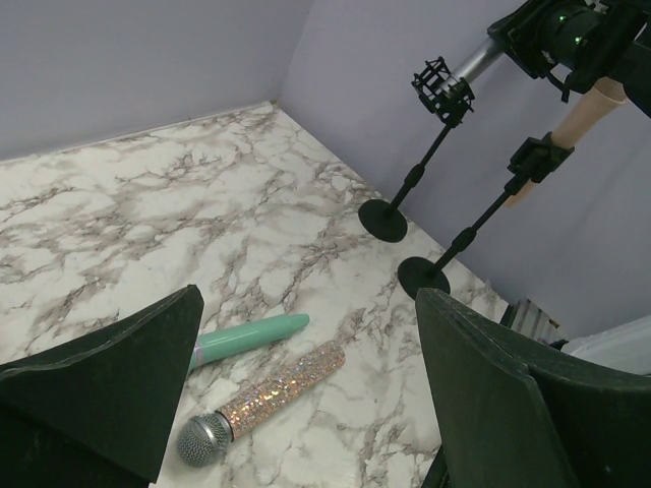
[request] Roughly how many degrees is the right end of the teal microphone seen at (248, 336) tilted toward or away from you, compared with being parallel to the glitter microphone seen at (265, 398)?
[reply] Toward by 4°.
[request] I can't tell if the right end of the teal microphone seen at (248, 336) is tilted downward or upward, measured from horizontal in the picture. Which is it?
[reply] Up.
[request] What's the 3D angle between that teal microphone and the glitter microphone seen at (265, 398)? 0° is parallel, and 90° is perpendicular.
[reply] 11°.
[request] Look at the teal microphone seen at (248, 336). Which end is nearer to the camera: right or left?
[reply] Left.
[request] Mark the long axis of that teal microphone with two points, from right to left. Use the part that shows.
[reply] (309, 318) and (184, 355)
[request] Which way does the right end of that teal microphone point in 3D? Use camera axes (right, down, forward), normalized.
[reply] [0.76, -0.11, 0.64]
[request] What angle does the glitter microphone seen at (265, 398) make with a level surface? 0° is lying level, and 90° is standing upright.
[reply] 3°.
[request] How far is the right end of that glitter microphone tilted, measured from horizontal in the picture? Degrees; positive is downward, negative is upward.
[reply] -34
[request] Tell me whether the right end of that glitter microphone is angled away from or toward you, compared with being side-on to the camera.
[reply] Away.
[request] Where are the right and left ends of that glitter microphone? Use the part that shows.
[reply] (340, 347) and (180, 456)
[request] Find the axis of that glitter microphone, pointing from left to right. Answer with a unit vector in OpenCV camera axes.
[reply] [0.66, -0.25, 0.71]
